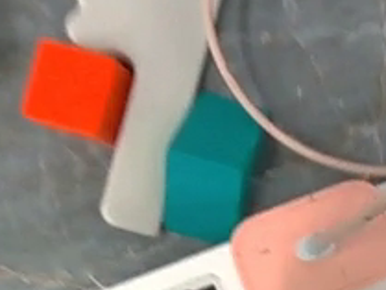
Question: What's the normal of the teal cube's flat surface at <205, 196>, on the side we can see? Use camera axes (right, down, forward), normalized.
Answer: [-0.32, 0.54, -0.78]

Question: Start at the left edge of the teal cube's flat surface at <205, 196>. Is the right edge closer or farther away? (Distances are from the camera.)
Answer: closer

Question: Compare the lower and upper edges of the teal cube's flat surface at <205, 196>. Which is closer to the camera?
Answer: the upper edge

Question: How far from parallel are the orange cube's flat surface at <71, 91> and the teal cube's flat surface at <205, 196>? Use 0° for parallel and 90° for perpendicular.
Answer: 41°

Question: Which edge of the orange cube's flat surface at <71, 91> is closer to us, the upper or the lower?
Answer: the lower edge

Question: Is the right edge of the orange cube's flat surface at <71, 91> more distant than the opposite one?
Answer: no

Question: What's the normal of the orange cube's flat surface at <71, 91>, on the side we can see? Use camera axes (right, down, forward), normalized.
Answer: [-0.18, -0.12, -0.98]

